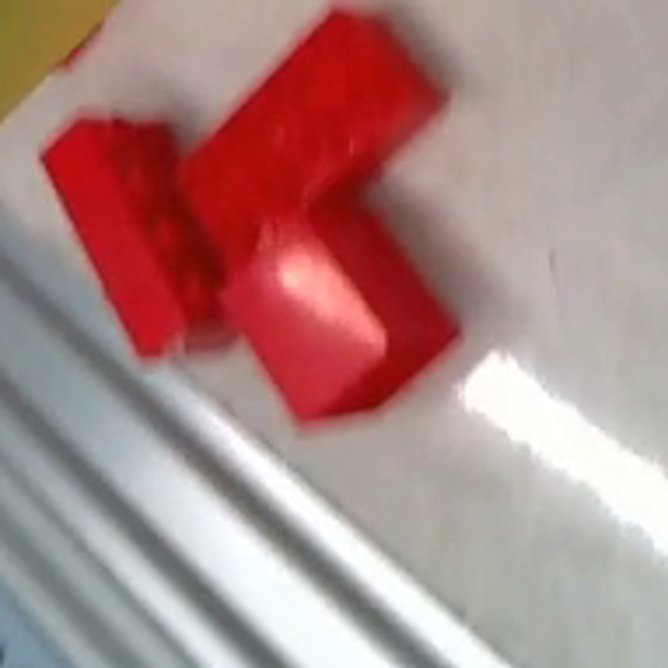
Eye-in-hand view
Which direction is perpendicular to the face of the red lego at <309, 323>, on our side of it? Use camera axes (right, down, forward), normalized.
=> [-0.54, 0.00, -0.84]
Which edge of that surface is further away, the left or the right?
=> Left.
